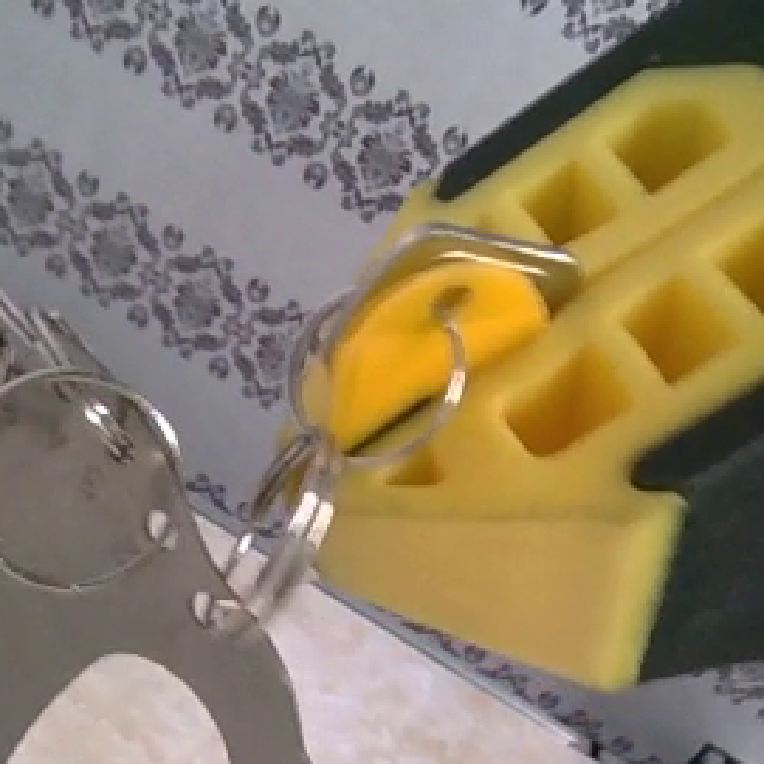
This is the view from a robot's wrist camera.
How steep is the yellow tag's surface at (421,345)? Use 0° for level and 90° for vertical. 90°
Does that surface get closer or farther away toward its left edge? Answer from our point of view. Closer
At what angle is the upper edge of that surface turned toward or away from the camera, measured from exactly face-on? 35° toward
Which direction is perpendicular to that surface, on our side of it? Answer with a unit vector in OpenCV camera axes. x=0.32, y=0.56, z=-0.77
